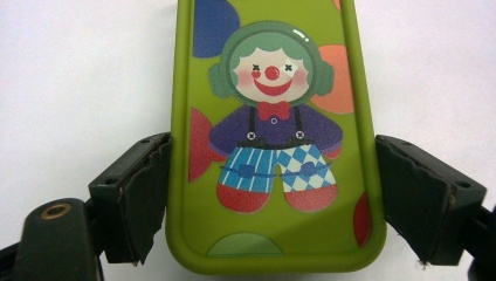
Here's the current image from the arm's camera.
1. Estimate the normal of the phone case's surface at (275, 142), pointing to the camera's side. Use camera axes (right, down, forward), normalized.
x=0.02, y=-0.24, z=-0.97
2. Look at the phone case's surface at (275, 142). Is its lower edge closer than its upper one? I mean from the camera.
yep
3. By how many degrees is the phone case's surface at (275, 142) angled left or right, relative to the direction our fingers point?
1 deg right
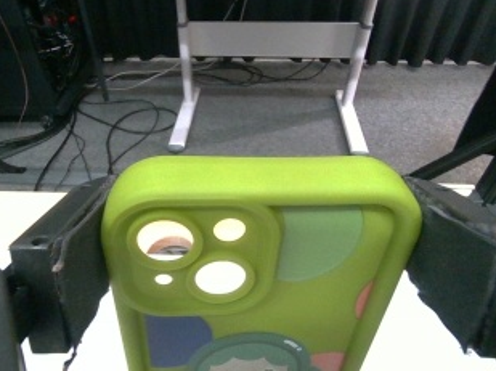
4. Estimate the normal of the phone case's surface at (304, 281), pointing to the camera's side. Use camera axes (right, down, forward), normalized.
x=0.13, y=0.44, z=-0.89
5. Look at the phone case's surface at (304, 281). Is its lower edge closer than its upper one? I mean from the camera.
nope
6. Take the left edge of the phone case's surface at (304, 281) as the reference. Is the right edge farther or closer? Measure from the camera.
farther
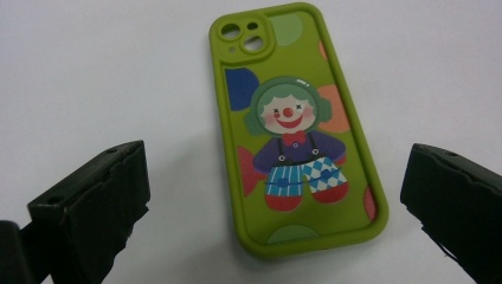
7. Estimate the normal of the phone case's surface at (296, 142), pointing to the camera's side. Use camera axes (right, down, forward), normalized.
x=-0.07, y=-0.33, z=-0.94
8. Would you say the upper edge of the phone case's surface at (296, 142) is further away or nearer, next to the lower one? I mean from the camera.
further away
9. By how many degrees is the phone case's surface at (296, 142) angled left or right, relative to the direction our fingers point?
5 deg left
